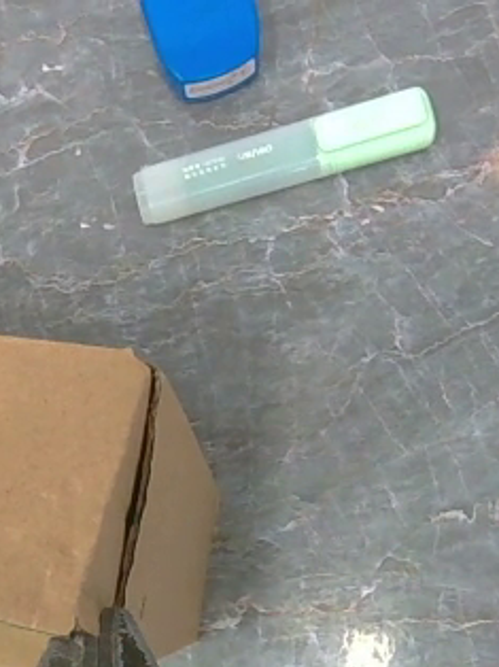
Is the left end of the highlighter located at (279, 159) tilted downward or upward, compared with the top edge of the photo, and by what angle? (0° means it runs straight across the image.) 16° down
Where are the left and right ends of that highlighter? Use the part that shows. (137, 200) and (434, 115)
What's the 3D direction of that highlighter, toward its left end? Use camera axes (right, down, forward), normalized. x=-0.97, y=0.23, z=0.00
